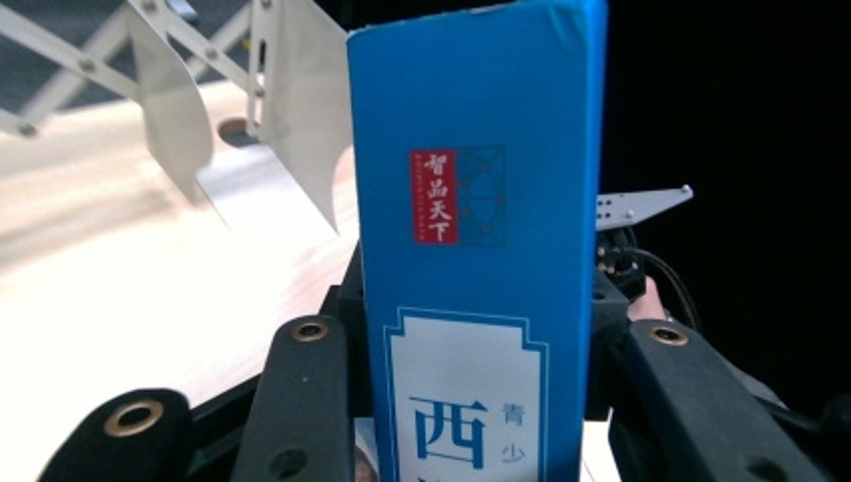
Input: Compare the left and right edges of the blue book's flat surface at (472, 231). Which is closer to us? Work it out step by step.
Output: Normal (right, down, forward): [-0.26, 0.21, -0.94]
Result: the right edge
